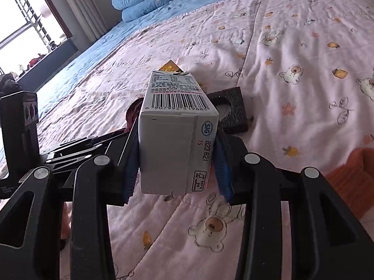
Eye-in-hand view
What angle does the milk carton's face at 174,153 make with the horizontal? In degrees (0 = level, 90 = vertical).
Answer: 75°
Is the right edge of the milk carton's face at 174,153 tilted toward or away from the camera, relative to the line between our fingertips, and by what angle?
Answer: 0°
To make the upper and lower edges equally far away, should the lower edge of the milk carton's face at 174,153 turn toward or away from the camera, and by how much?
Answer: turn it 32° toward the camera
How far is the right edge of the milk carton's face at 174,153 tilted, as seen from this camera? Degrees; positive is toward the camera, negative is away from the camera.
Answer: 0
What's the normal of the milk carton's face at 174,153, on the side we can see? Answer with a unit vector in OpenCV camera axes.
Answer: [0.06, 0.47, -0.88]
